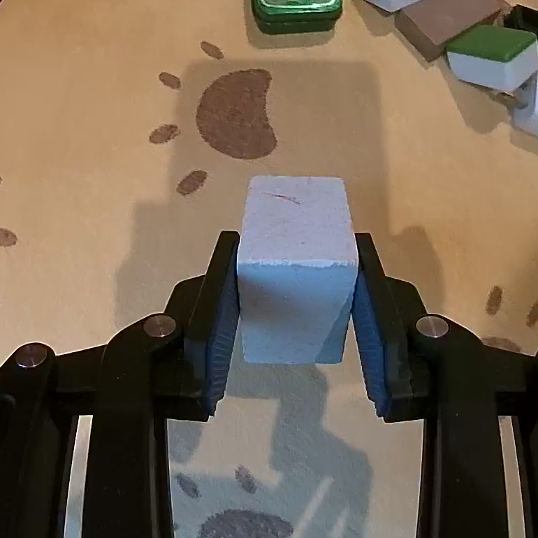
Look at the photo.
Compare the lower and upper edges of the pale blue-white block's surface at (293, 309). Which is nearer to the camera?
the upper edge

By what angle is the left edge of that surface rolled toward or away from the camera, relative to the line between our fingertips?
away from the camera by 3 deg

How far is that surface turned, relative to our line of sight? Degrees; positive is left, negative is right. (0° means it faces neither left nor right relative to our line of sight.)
4

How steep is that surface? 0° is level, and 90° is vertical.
49 deg

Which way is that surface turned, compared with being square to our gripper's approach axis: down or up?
down

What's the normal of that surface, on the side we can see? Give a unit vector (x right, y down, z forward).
[-0.09, 0.70, -0.71]

